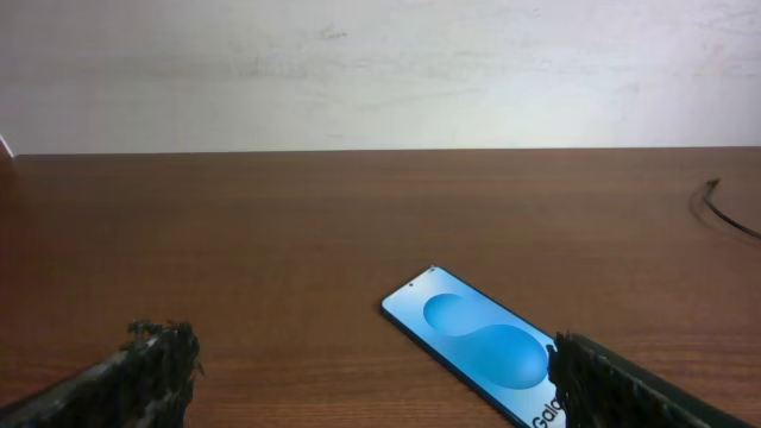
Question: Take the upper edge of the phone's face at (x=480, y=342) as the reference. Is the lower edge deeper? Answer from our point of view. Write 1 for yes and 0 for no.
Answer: 0

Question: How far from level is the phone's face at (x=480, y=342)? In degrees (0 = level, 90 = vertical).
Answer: 1 deg.

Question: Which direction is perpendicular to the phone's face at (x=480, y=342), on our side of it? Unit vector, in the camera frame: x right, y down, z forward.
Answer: x=-0.01, y=-0.84, z=-0.55

